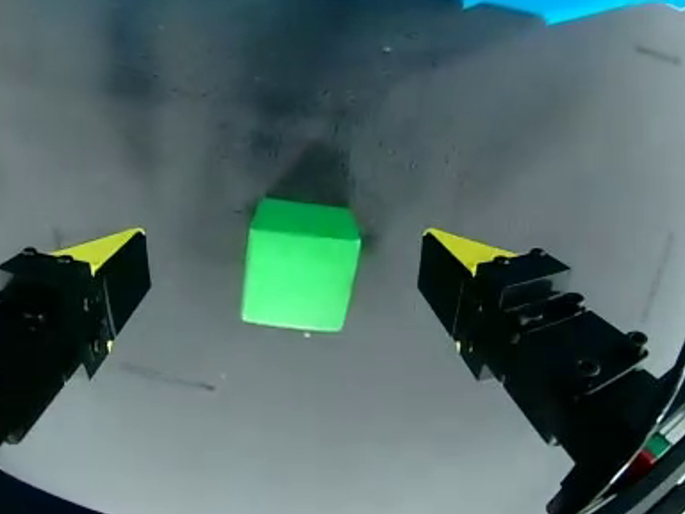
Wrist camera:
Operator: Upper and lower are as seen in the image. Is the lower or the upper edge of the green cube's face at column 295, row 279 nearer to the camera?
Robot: The upper edge
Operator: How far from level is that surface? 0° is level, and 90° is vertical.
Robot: 2°
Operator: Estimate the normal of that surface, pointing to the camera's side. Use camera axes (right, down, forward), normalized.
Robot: [0.14, 0.40, -0.91]
